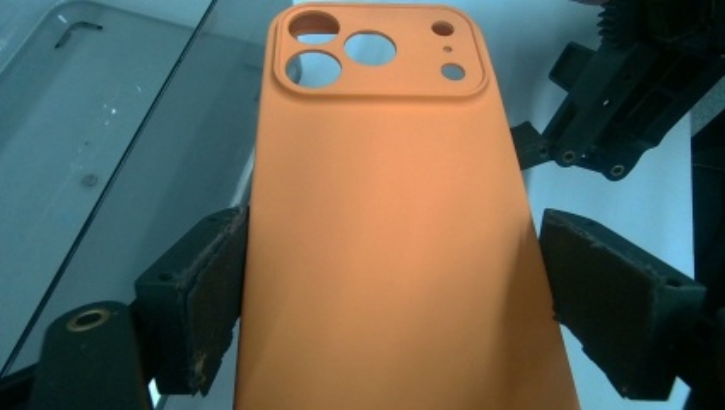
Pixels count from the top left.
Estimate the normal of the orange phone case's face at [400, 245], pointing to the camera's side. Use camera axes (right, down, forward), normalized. x=0.07, y=-0.35, z=-0.93
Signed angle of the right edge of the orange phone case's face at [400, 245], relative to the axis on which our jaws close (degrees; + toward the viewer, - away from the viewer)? -4
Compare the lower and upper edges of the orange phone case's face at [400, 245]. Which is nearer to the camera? the lower edge
